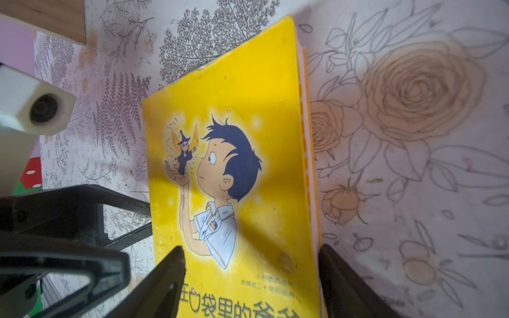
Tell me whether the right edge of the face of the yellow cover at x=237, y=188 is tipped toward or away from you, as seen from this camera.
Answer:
Toward me.
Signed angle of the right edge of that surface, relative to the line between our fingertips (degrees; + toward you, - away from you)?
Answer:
30
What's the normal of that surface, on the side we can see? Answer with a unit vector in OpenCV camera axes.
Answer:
[-0.50, 0.04, -0.87]
